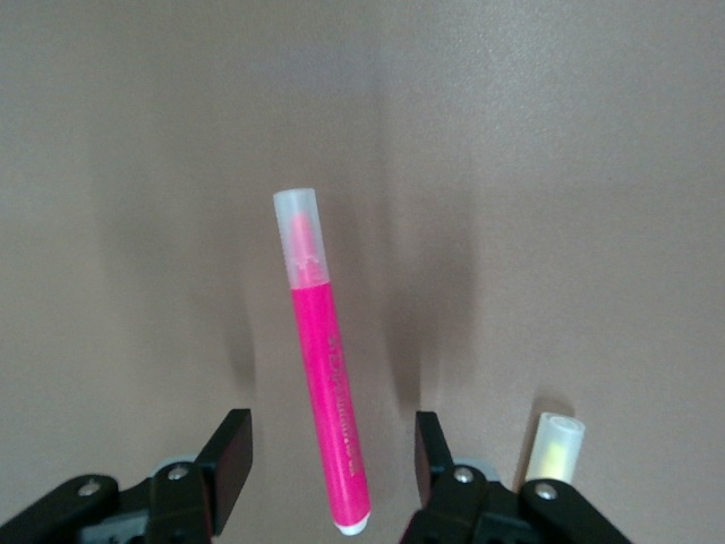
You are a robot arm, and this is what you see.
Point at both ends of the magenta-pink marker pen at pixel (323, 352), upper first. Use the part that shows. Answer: (295, 189) and (355, 534)
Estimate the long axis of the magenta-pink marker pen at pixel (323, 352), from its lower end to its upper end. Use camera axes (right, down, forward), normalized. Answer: x=-0.17, y=-0.99, z=-0.02
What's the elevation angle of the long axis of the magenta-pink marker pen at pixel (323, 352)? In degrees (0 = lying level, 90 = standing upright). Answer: 3°
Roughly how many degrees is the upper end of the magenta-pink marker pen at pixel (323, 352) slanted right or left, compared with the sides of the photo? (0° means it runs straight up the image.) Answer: 10° left
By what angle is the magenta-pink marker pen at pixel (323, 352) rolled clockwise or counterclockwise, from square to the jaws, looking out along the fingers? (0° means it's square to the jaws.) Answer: 9° counterclockwise
